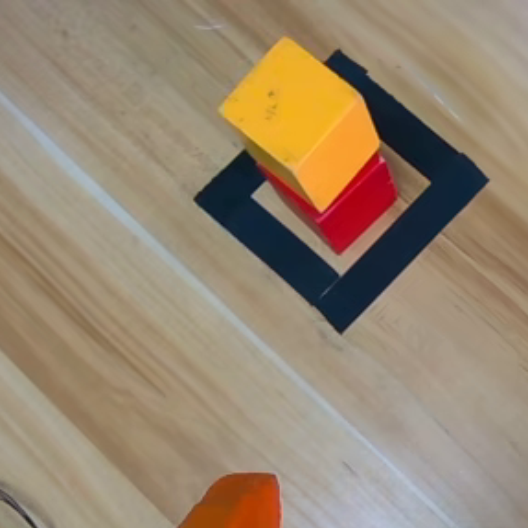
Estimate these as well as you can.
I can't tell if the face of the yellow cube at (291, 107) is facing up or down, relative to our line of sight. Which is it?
Up

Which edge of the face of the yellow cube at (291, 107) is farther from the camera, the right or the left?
Left

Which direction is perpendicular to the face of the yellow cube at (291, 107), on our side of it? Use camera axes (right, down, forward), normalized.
(-0.29, -0.36, -0.89)

